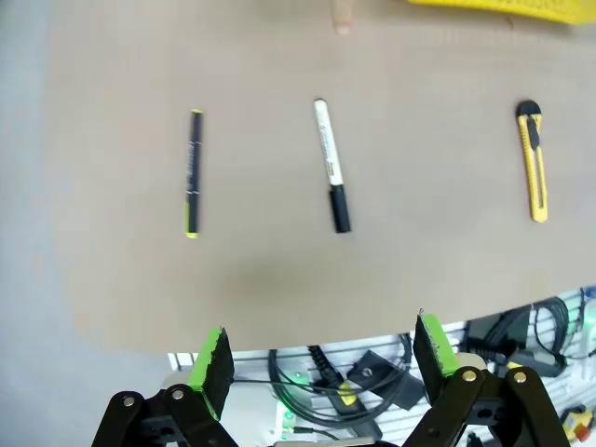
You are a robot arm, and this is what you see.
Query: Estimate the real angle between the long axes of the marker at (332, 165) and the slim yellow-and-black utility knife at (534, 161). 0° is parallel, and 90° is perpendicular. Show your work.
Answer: Ends: upper (319, 98); lower (343, 232)
Axis, lower to upper (right, down, forward): x=-0.17, y=-0.98, z=-0.06
Other ends: upper (524, 101); lower (539, 222)
Other axis, lower to upper: x=-0.19, y=-0.97, z=-0.16
Result: 6°
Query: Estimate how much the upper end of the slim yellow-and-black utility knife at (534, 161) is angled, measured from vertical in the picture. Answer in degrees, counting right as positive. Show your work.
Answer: Ends: upper (524, 101); lower (539, 222)
Result: -7
